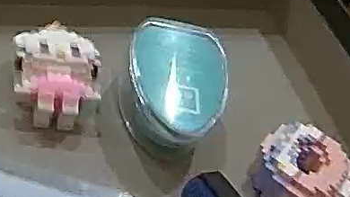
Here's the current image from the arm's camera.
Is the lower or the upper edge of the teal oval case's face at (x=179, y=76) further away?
The upper edge

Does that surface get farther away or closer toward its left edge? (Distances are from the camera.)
Closer

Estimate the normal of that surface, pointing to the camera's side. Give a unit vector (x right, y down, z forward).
x=0.33, y=-0.55, z=-0.77

